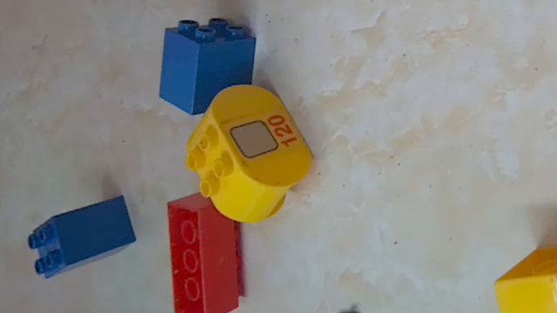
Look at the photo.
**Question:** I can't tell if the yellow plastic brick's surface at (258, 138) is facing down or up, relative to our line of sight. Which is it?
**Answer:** Up

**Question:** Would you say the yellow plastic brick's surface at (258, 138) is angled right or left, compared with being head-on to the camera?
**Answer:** Right

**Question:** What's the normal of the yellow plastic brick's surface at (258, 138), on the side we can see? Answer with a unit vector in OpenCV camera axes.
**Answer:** [0.35, -0.54, -0.76]

